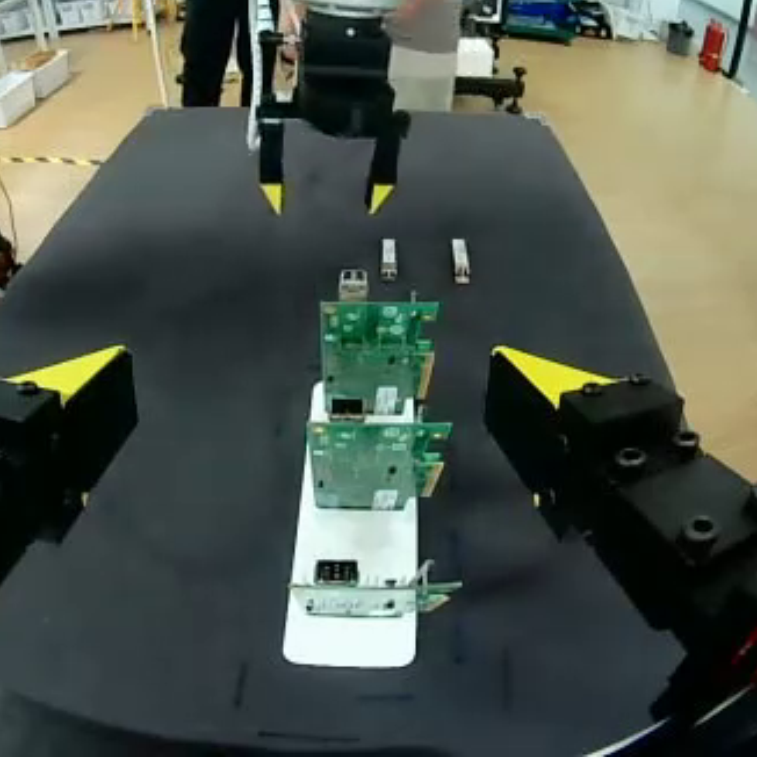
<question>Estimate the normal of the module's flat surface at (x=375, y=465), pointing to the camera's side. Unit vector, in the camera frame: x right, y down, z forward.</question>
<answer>(0.02, 0.82, -0.57)</answer>
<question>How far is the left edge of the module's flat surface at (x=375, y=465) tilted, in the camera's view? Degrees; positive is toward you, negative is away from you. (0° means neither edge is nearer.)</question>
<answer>1</answer>
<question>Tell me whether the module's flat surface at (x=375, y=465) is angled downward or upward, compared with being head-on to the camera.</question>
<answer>Downward.</answer>
